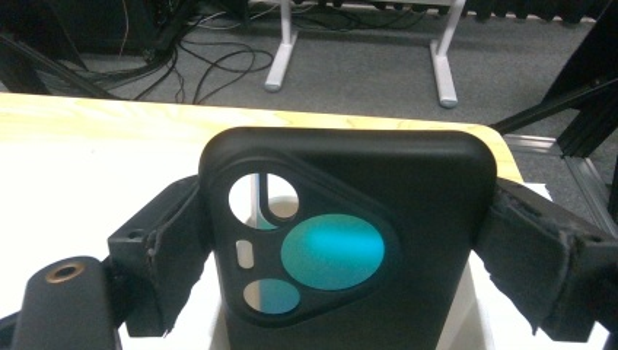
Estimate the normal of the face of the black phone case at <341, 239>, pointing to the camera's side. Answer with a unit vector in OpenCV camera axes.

(0.00, 0.39, -0.92)

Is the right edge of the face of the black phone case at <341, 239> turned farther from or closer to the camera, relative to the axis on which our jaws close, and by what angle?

0 degrees

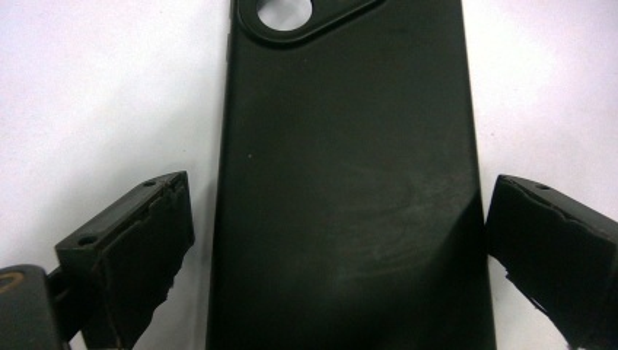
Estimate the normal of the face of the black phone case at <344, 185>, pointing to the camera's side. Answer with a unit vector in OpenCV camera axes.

(0.01, -0.17, -0.99)

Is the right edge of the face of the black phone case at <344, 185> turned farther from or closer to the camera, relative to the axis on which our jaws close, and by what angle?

farther from the camera by 1 degree

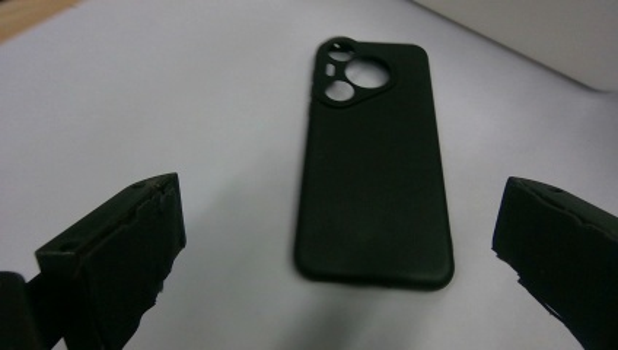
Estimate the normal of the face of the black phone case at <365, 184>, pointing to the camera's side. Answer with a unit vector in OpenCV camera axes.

(-0.01, -0.46, -0.89)

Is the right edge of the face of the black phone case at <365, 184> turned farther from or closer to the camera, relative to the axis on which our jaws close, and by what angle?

closer to the camera by 1 degree

